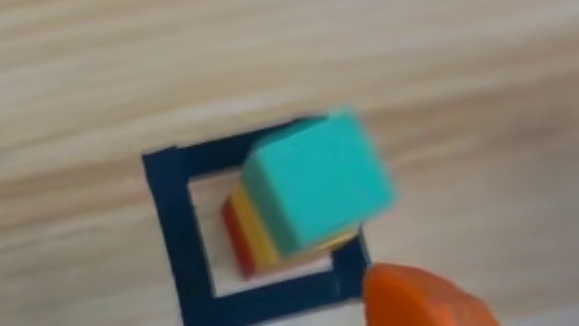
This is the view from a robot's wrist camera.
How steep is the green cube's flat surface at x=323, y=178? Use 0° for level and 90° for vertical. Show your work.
Normal (right, down, forward): [0.19, -0.21, -0.96]
Up: [0.19, -0.27, -0.94]
Result: 3 degrees.

